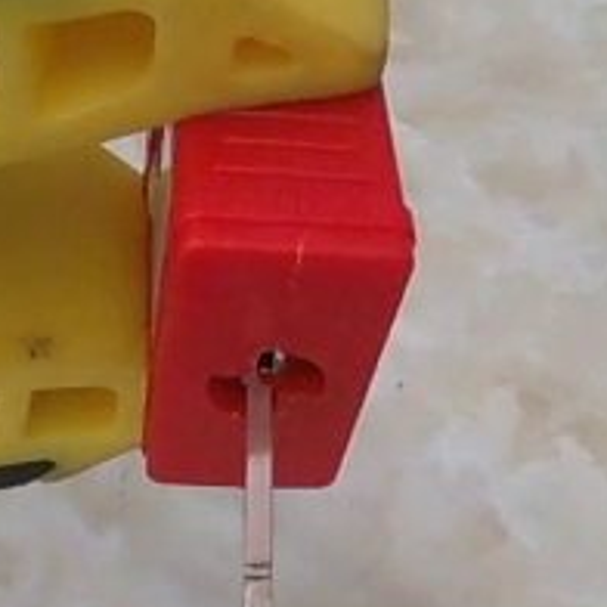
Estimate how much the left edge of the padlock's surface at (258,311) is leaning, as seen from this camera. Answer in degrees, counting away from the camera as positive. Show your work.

Normal (right, down, forward): (0.07, 0.77, -0.63)
Result: -4

